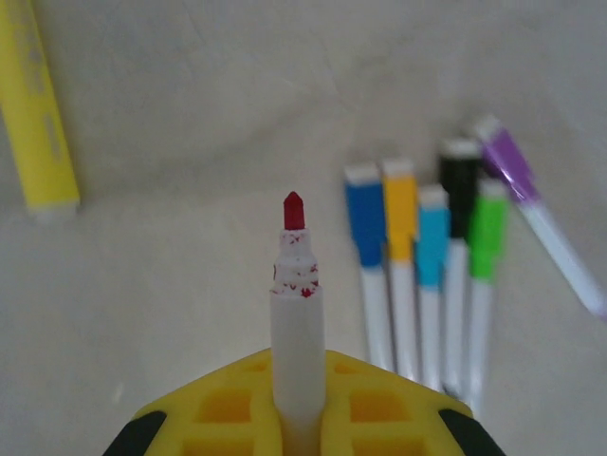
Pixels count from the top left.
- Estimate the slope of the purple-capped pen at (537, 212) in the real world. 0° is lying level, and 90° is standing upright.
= 5 degrees
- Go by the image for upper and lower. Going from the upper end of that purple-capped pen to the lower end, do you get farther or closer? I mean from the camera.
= farther
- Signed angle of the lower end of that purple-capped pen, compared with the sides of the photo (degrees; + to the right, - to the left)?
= 32
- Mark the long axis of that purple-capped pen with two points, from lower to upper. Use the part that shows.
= (604, 321) and (479, 117)
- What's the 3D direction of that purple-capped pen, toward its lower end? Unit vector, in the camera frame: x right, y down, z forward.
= [0.64, 0.69, 0.33]
